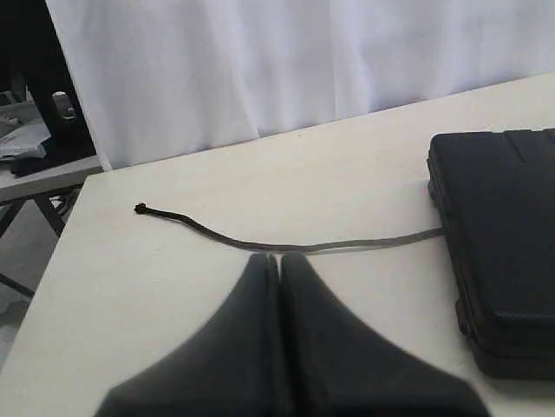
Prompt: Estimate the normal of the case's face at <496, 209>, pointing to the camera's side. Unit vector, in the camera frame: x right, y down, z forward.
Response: [-0.16, -0.81, -0.56]

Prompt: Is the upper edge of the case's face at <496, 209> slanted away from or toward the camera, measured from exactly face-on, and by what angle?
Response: 54 degrees away

